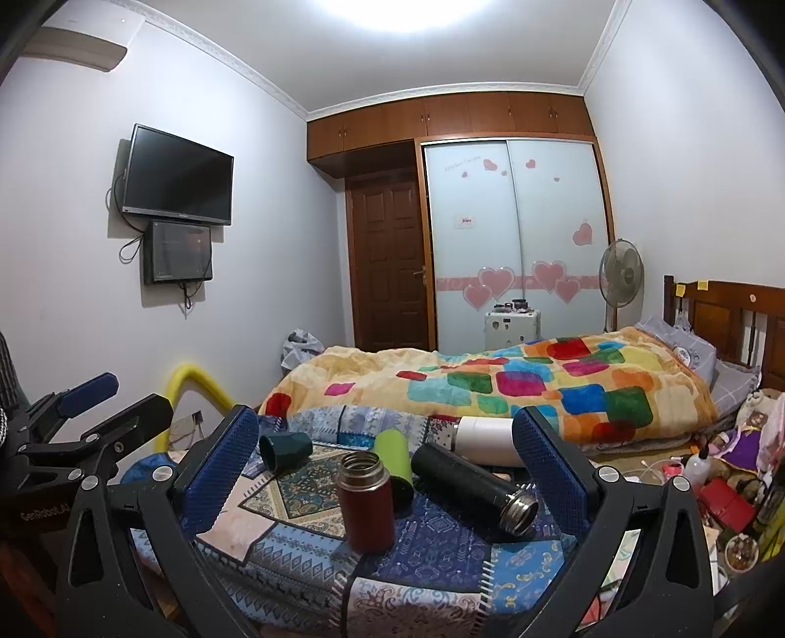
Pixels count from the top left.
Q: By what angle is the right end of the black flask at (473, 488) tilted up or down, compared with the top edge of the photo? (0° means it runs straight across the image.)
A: down by 31 degrees
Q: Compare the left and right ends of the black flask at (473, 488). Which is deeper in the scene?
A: left
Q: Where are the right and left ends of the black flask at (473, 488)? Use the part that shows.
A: (533, 521) and (415, 452)
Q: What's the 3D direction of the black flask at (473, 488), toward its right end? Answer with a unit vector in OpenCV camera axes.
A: x=0.53, y=0.05, z=-0.85
